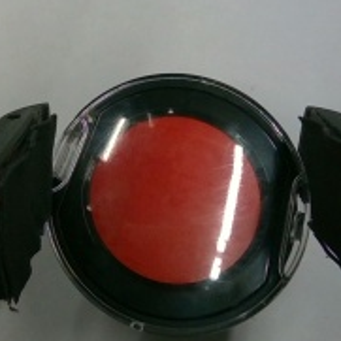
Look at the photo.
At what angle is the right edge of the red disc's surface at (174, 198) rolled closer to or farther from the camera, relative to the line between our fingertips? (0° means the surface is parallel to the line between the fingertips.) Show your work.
Normal (right, down, forward): x=0.10, y=-0.30, z=-0.95
Line between the fingertips: x=1.00, y=0.00, z=0.08
Result: 1° farther
